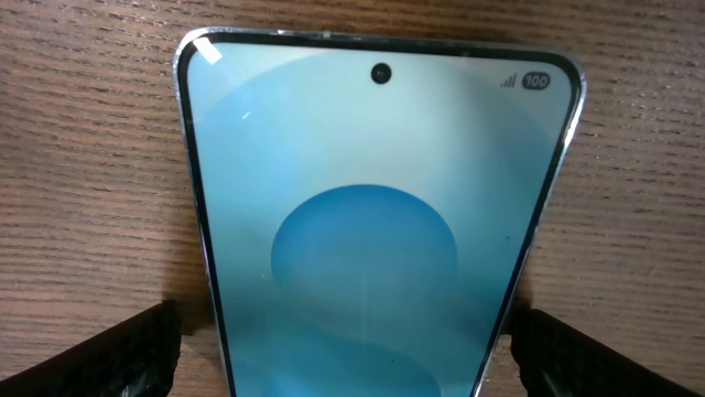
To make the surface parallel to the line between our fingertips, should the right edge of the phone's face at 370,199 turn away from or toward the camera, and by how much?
Turn it 1° toward the camera.

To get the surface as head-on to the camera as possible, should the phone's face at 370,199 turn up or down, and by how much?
Turn it 26° up.

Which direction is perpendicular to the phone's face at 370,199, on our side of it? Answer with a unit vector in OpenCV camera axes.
[0.01, 0.43, -0.90]

